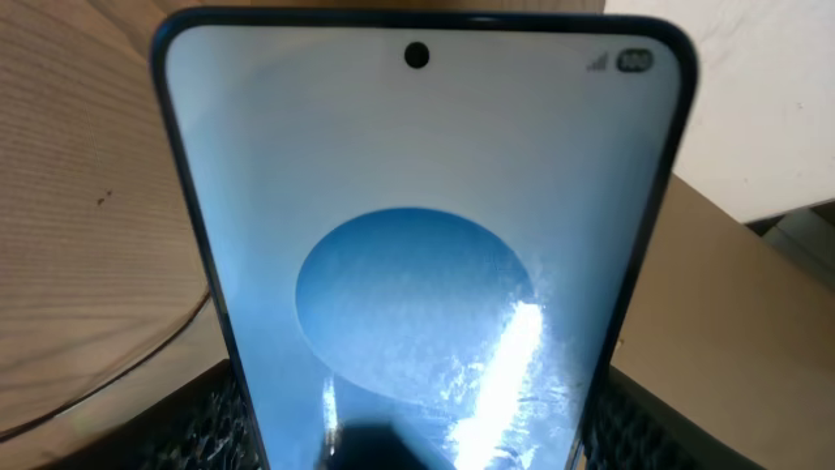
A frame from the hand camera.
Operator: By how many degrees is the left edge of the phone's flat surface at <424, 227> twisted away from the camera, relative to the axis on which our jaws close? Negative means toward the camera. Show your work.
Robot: Normal (right, down, forward): x=-0.06, y=0.40, z=-0.92
Line between the fingertips: x=1.00, y=0.01, z=-0.01
Result: 3
